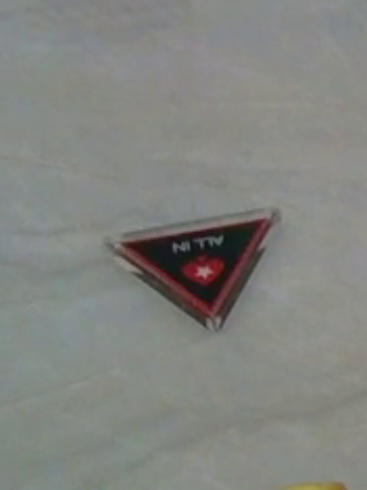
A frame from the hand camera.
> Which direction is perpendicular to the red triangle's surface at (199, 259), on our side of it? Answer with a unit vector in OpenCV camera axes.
[-0.16, -0.71, -0.69]
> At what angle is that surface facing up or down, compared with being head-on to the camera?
Up by 45 degrees
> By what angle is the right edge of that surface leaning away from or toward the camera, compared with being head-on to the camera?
Toward the camera by 13 degrees
